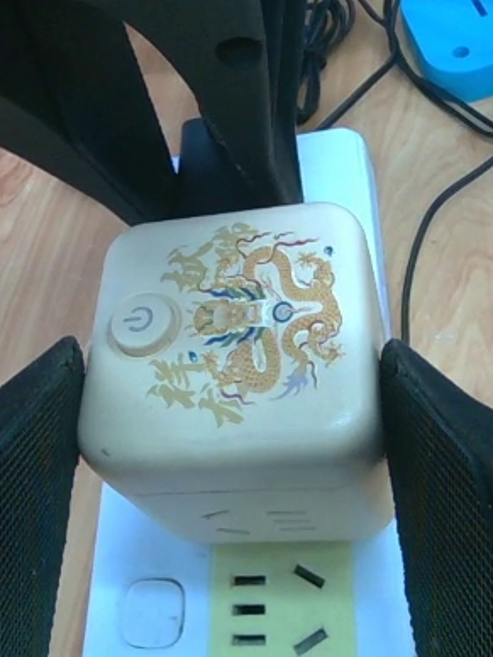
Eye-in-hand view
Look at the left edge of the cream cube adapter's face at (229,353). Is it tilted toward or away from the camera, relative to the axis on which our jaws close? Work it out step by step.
Normal (right, down, forward): x=-0.22, y=-0.48, z=-0.85
Line between the fingertips: x=1.00, y=0.02, z=0.00
Result: away
